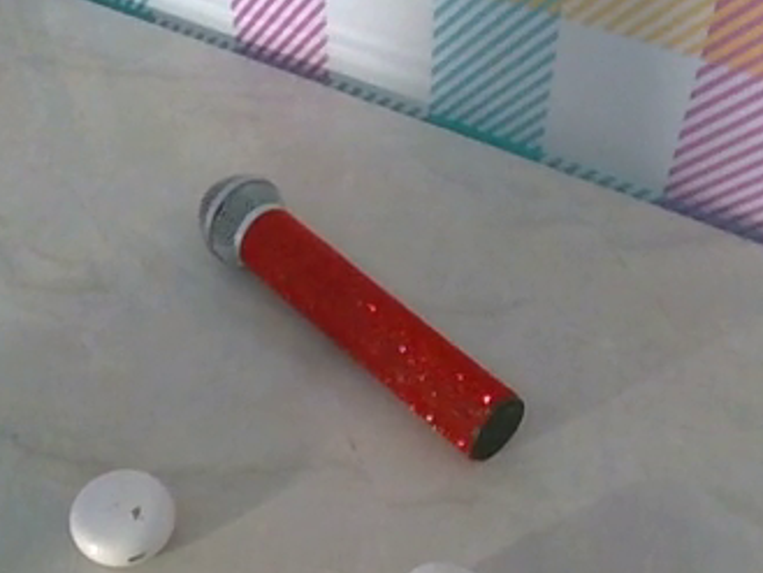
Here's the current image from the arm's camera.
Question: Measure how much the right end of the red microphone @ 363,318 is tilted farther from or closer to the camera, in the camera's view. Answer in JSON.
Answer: {"direction": "closer", "degrees": 34}

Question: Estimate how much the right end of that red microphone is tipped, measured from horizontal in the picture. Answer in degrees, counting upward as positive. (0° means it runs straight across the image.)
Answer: -40

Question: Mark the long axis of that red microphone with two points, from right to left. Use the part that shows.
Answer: 507,440 and 209,190

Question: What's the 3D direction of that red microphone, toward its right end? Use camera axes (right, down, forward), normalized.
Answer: x=0.66, y=0.52, z=-0.55

